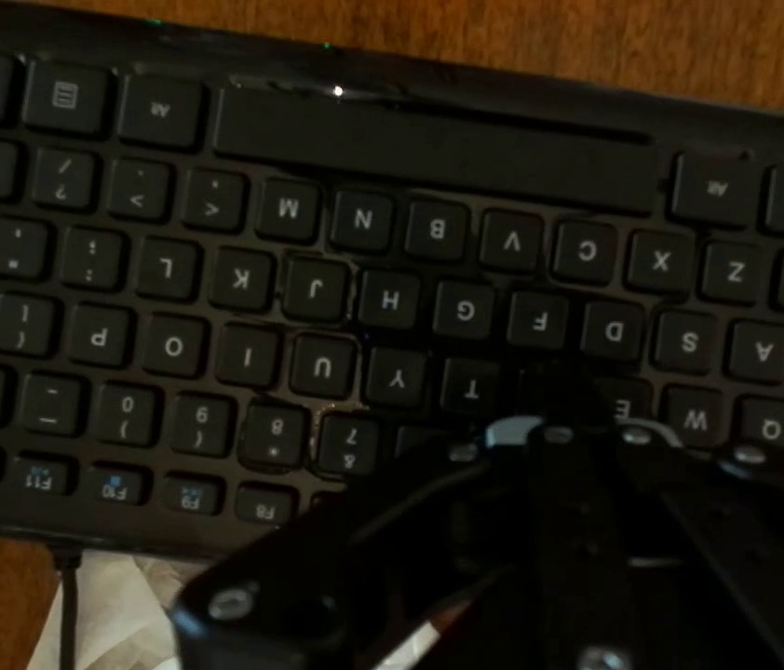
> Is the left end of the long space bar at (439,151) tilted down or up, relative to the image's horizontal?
Up.
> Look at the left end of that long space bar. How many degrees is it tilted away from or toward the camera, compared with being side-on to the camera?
1° away.
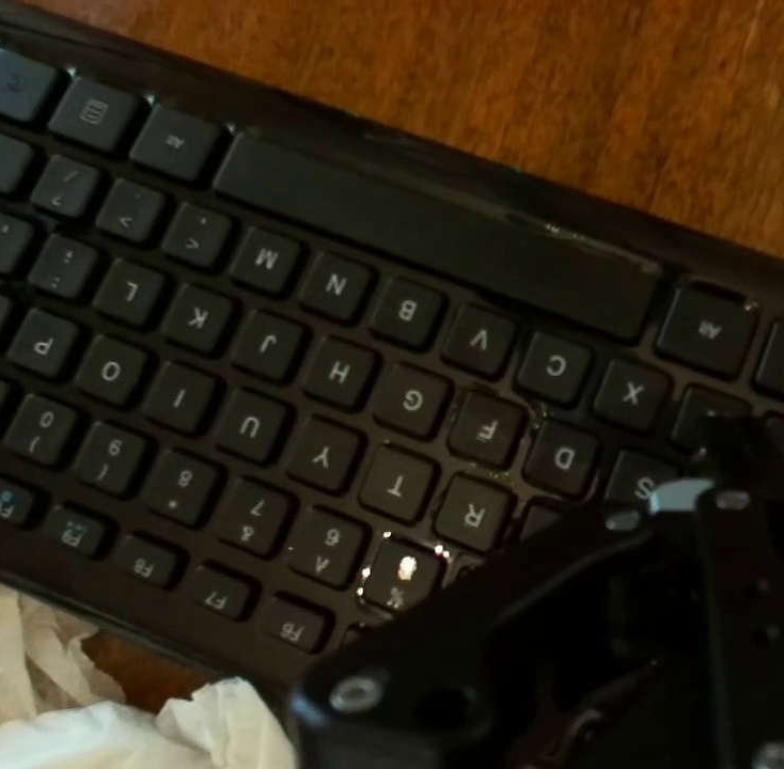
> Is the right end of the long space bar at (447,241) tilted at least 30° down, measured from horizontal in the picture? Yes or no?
No.
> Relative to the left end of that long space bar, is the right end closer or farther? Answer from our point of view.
Closer.
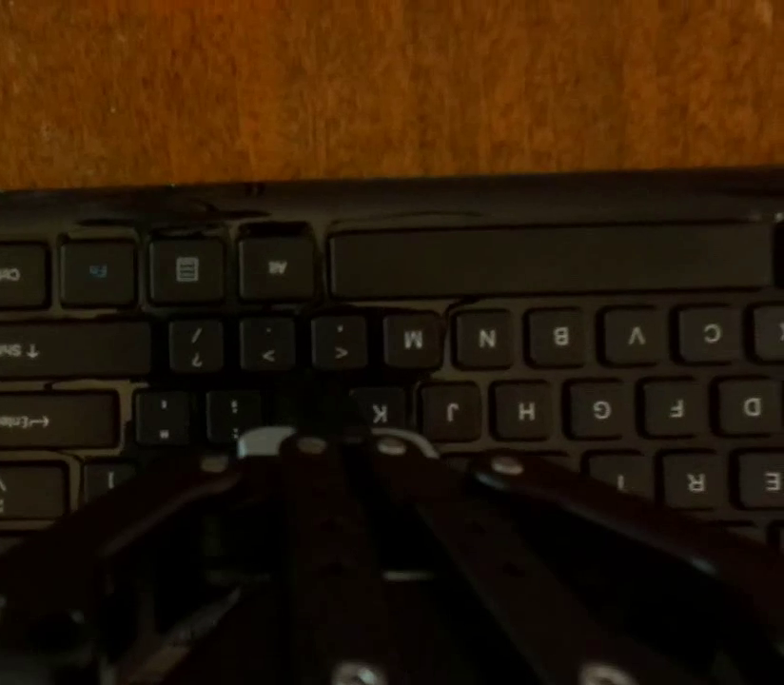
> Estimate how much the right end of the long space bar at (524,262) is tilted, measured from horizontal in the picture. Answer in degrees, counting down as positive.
-1
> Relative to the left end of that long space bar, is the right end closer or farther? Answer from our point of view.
Farther.
